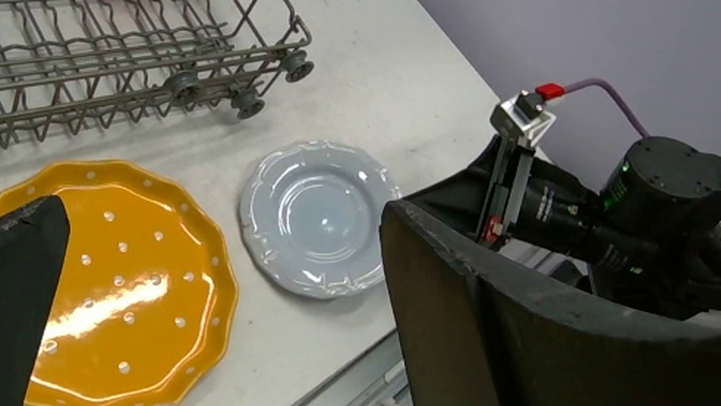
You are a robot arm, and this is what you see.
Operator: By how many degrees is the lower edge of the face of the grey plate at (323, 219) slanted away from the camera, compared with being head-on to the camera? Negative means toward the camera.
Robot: -26
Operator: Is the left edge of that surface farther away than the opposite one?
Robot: nope
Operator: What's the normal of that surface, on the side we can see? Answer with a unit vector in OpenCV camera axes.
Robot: x=0.43, y=-0.43, z=-0.79
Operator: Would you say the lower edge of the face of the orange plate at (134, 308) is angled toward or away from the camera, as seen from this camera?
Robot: toward the camera
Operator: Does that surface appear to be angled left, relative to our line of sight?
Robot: nope
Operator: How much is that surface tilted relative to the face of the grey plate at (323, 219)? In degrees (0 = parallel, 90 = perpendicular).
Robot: 8°
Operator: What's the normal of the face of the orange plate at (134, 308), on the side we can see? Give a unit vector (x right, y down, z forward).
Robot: x=0.55, y=-0.45, z=-0.70
